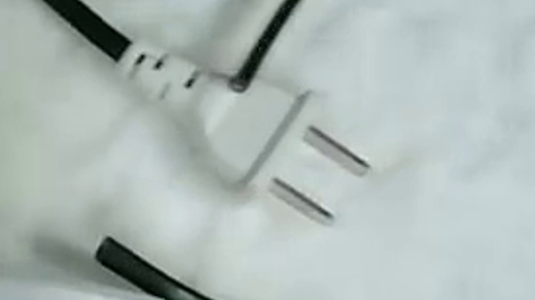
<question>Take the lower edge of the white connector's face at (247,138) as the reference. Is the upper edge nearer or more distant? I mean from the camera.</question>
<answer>More distant</answer>
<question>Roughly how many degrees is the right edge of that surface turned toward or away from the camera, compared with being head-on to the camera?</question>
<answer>Away by 13°</answer>
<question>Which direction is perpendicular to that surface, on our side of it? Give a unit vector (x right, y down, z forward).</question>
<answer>x=0.24, y=-0.16, z=-0.96</answer>
